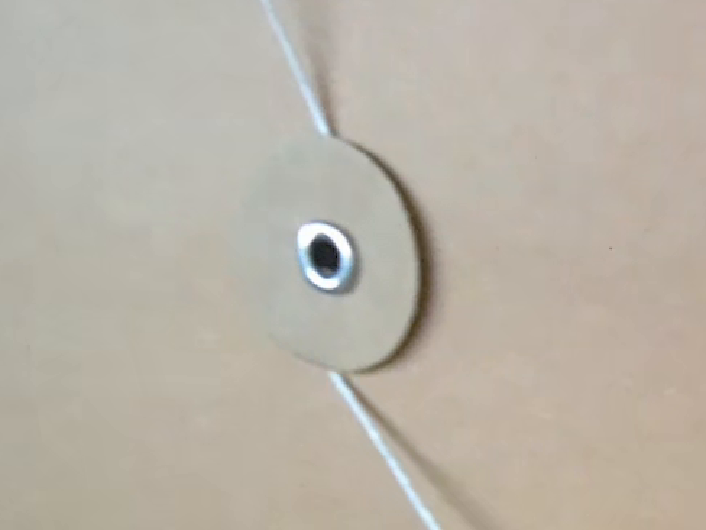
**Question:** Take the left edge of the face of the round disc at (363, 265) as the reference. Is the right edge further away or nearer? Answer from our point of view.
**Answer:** nearer

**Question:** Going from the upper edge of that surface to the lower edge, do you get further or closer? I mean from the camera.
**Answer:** further

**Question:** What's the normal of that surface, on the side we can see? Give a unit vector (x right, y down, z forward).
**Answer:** x=-0.70, y=0.14, z=-0.70

